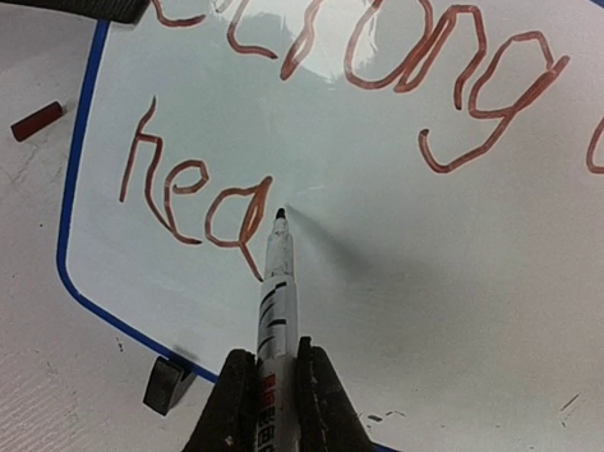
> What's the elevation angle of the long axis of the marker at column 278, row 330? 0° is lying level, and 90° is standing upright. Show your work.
Ends: upper column 281, row 208; lower column 275, row 451
Axis, lower to upper (right, down, forward): (-0.03, -0.56, 0.83)
Up: (0.20, -0.49, -0.85)
Result: 26 deg
